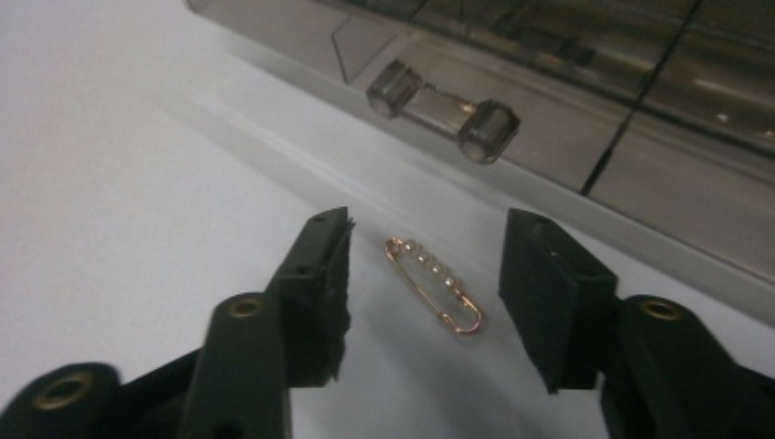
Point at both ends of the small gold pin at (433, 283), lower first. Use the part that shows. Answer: (478, 331) and (391, 237)
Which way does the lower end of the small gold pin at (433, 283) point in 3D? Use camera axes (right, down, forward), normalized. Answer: (0.62, 0.65, -0.44)
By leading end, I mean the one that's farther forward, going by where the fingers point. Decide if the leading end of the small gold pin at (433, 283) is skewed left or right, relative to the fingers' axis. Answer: left
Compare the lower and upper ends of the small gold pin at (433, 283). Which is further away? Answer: upper
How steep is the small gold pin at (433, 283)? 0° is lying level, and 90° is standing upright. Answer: 1 deg
